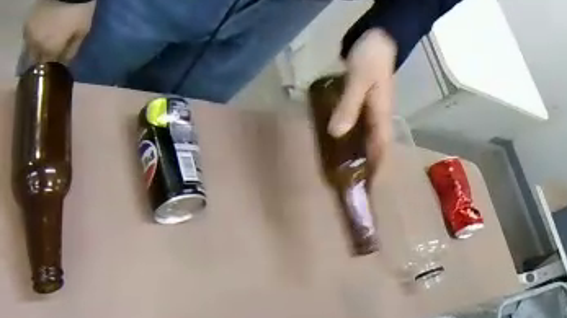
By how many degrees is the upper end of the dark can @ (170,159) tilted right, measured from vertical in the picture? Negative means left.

-10

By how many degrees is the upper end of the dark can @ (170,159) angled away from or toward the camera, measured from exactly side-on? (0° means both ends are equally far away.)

28° away

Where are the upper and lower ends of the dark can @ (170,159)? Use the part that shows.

(160,97) and (182,221)

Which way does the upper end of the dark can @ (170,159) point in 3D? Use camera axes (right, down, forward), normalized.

[-0.25, -0.88, 0.41]

